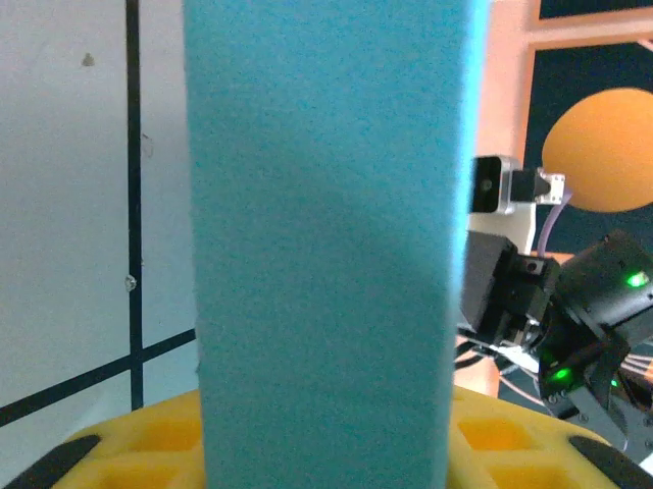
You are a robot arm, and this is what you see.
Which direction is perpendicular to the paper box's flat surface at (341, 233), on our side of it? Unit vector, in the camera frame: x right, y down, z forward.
x=-0.09, y=0.20, z=-0.98
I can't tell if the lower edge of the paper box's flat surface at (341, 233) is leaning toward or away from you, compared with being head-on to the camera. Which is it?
Away from me
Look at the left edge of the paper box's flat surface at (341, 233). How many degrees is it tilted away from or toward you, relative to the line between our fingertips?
Away from me by 5°
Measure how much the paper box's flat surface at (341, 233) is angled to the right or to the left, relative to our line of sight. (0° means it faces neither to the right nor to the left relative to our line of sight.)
To the left by 3°
